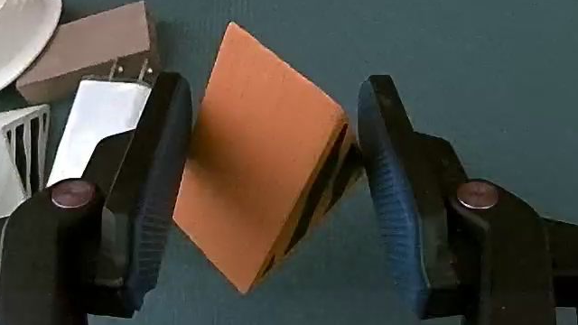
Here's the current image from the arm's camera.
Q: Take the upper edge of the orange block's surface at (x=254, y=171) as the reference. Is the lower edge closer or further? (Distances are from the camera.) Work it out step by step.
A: Normal (right, down, forward): [-0.57, 0.22, -0.79]
Result: further
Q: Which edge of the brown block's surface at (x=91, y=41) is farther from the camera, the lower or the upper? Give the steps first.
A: Normal (right, down, forward): [-0.19, -0.40, -0.90]
Result: upper
